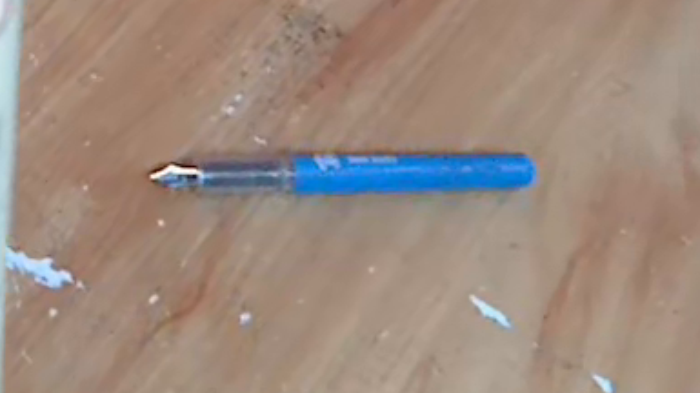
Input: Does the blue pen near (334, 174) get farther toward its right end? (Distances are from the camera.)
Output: yes
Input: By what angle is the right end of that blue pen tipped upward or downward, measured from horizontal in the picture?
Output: up by 1 deg
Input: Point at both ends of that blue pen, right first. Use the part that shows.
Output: (535, 171) and (150, 177)
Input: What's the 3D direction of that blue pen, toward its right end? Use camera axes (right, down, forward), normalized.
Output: (0.95, -0.05, 0.32)
